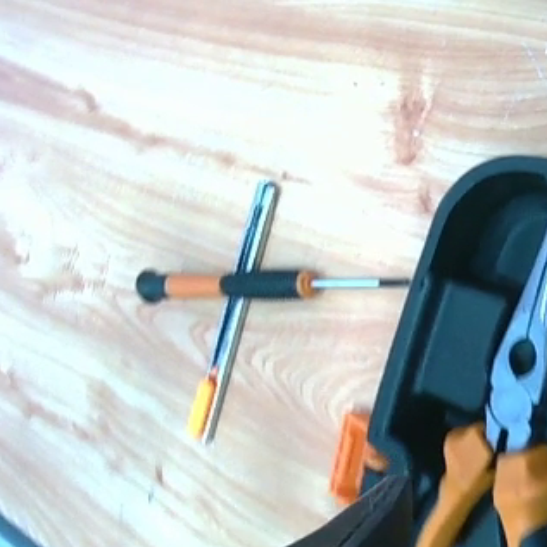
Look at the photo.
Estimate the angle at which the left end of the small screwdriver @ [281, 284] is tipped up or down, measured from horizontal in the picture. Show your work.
Ends: left [136, 287]; right [409, 282]
Result: Down by 1 degree.
